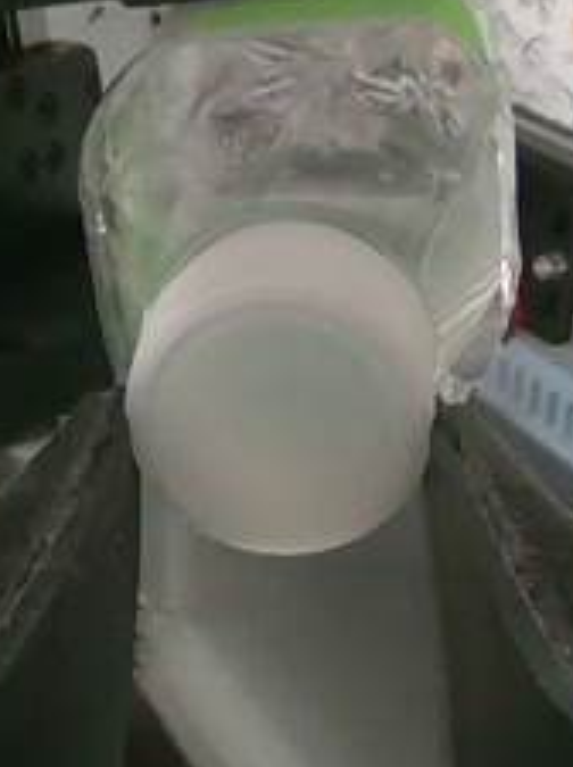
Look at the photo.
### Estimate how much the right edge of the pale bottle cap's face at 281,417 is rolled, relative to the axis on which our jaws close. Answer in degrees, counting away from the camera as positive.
-2

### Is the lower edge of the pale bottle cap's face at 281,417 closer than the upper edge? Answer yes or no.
no

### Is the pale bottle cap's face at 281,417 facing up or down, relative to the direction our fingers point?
up

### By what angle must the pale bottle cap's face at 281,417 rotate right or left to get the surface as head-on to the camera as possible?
turn it 4° right

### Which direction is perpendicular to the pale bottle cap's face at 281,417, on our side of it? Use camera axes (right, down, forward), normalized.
[-0.06, 0.31, -0.95]

